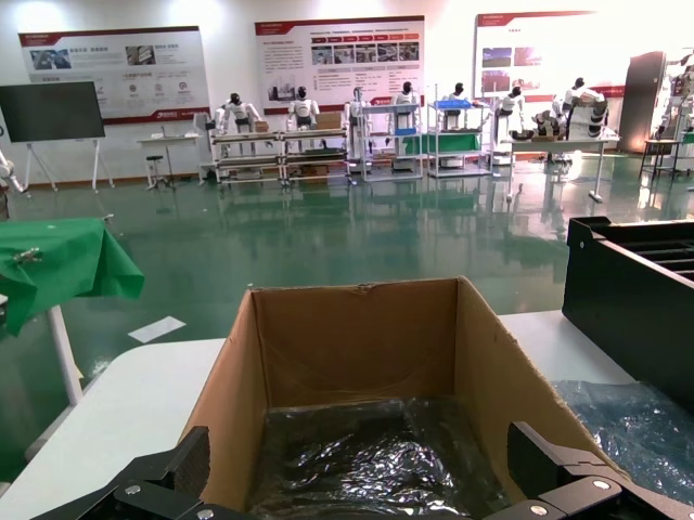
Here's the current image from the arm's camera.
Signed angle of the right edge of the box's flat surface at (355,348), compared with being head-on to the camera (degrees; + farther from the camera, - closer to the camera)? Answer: 6
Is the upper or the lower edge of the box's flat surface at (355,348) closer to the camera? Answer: upper
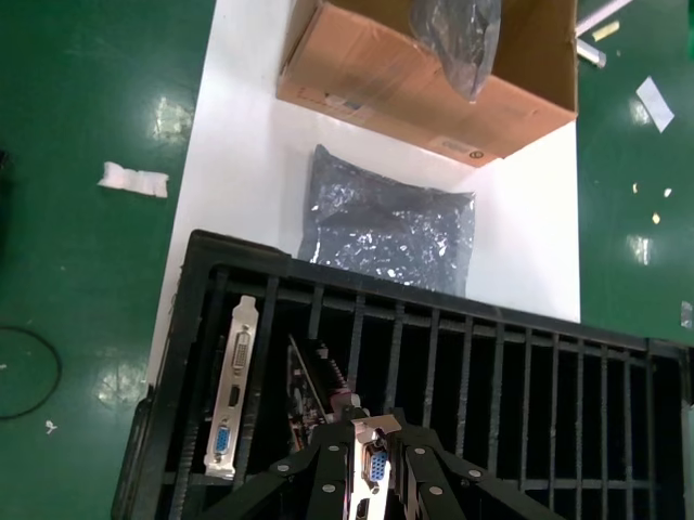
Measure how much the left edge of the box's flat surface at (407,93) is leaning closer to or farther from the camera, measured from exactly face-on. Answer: farther by 8 degrees
